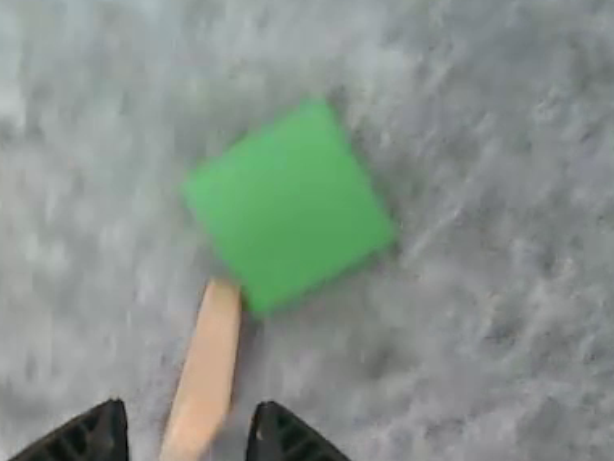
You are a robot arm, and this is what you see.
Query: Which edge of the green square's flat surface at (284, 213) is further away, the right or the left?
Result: Right.
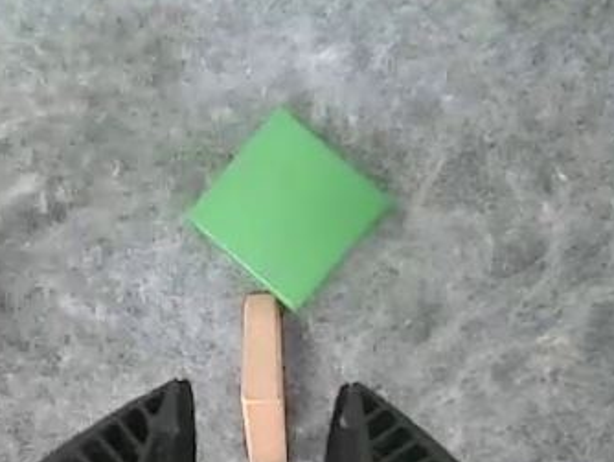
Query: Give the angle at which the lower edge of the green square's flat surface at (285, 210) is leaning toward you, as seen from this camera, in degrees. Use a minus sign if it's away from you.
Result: 6
